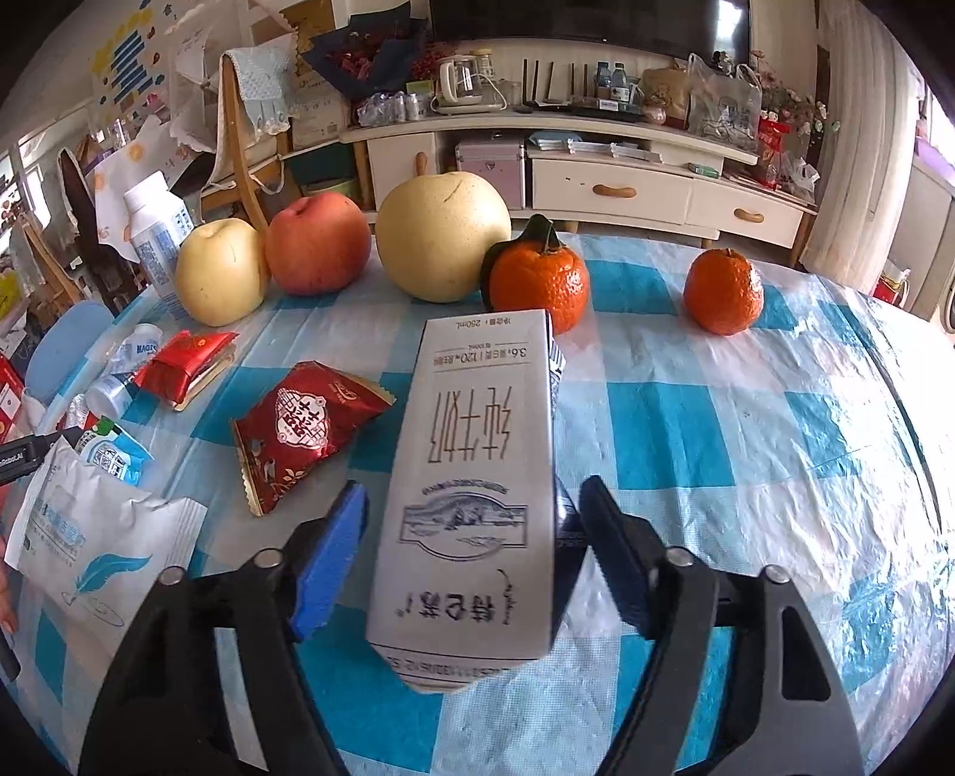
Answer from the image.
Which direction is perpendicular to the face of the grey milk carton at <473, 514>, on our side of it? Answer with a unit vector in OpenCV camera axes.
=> x=-0.19, y=-0.65, z=-0.74
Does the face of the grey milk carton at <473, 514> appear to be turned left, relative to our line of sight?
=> Yes
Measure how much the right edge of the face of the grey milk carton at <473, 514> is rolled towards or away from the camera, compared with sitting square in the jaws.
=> Towards the camera by 12°
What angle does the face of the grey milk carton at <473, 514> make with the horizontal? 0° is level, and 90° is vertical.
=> 7°
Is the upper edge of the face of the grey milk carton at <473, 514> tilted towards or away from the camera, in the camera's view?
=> Away from the camera
